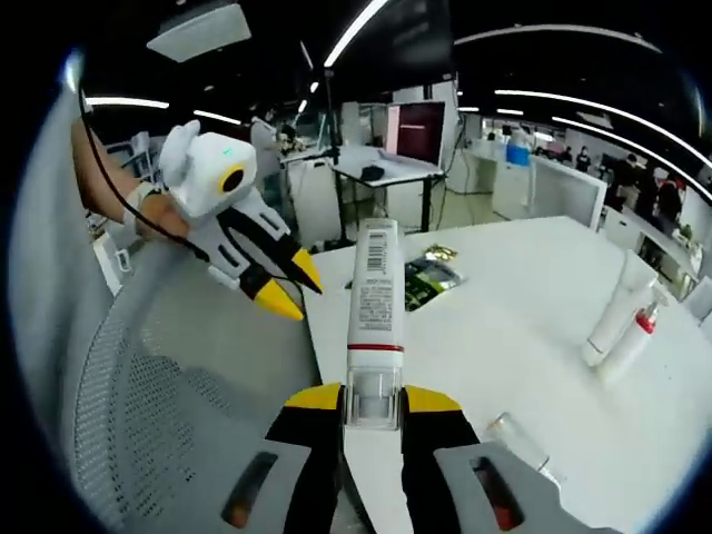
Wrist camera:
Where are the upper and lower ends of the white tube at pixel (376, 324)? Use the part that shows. (378, 219) and (373, 428)
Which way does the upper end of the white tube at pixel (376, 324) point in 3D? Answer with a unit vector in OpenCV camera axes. (0.06, -0.87, 0.49)
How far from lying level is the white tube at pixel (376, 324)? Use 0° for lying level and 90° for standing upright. 27°
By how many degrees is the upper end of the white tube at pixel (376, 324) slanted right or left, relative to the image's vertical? 1° right
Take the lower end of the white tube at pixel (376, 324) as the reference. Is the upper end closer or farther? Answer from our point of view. Farther
